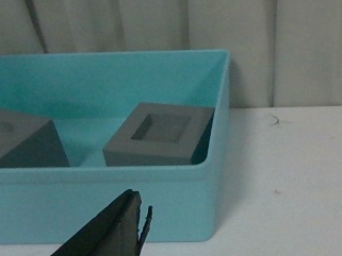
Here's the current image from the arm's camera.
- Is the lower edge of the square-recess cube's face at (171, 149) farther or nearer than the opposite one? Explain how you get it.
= Normal (right, down, forward): [-0.13, -0.80, -0.58]
Result: Nearer
